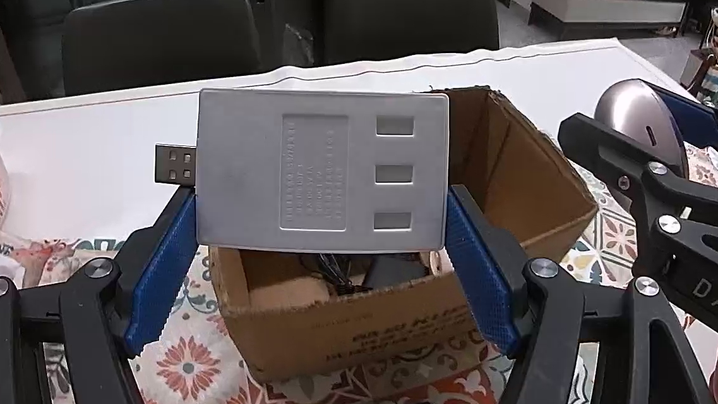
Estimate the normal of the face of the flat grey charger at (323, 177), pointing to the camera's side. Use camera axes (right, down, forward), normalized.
[0.11, 0.13, -0.99]
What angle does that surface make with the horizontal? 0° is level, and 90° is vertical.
47 degrees.
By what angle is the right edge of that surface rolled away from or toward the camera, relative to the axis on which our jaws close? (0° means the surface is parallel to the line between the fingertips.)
0 degrees.
